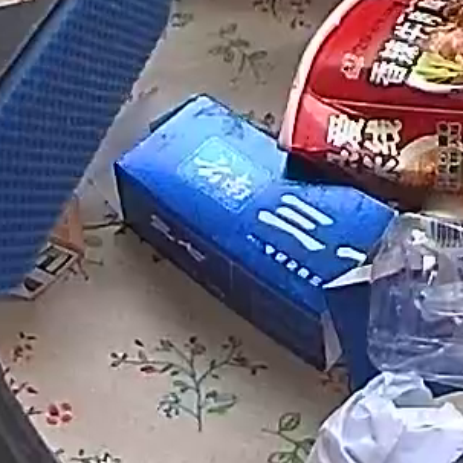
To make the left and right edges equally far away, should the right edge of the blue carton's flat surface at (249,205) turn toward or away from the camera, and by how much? Turn it away from the camera by 7°
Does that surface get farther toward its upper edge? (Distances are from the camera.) Yes
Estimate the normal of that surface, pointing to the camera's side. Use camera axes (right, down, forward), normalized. x=-0.12, y=-0.53, z=-0.84
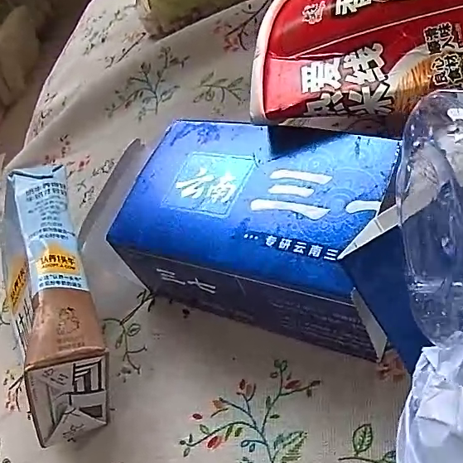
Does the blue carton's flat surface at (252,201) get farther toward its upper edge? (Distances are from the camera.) Yes
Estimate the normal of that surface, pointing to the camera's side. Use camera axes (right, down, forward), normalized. x=-0.45, y=-0.49, z=-0.75
